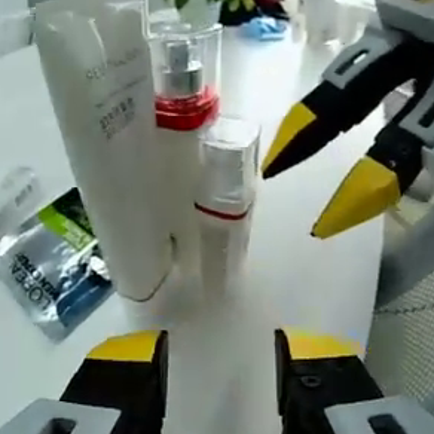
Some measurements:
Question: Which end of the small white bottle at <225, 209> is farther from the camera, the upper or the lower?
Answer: lower

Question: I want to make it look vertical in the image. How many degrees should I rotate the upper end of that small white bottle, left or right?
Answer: turn it left by 5 deg

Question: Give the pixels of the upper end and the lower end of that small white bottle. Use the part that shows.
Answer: <233, 118> and <216, 300>

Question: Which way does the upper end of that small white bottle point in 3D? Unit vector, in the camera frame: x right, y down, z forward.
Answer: [0.06, -0.77, -0.63]

